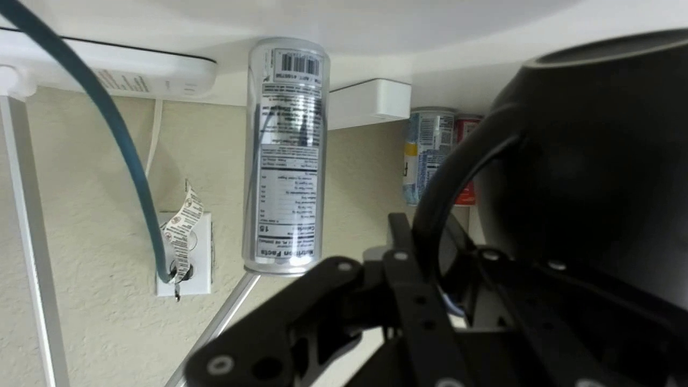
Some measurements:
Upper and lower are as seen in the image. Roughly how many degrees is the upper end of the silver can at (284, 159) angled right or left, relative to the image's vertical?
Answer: 0 degrees
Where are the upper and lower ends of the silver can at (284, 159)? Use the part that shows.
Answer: (285, 38) and (283, 275)
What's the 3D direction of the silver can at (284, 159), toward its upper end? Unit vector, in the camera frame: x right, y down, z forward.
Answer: x=0.01, y=-1.00, z=-0.04
